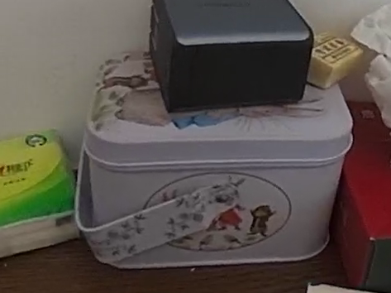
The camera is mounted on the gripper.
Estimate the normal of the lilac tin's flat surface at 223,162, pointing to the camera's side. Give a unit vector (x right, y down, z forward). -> x=0.05, y=0.50, z=-0.86
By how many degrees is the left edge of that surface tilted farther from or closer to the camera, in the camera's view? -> closer to the camera by 6°
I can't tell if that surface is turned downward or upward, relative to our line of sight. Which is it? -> downward
